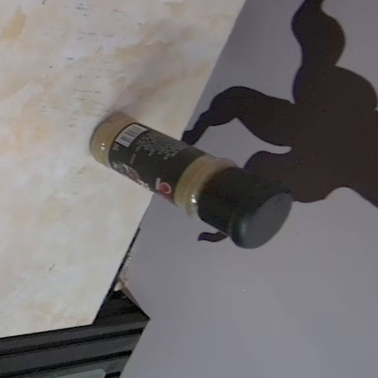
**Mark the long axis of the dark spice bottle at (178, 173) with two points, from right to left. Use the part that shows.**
(281, 226) and (95, 130)

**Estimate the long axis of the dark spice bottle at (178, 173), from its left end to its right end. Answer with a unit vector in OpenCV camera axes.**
(0.78, 0.45, -0.44)

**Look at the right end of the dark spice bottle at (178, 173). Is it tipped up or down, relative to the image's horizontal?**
down

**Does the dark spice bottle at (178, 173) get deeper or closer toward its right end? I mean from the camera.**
closer

